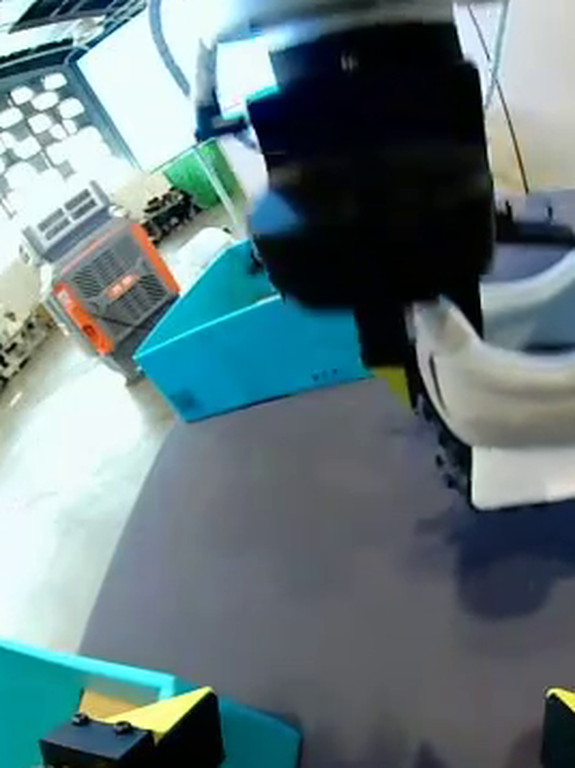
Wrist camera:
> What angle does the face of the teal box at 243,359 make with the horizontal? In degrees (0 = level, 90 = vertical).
88 degrees
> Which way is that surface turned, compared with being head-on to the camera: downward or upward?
down
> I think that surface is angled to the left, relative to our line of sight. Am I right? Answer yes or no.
yes
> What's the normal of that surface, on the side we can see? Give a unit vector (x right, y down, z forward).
x=-0.21, y=0.65, z=-0.73
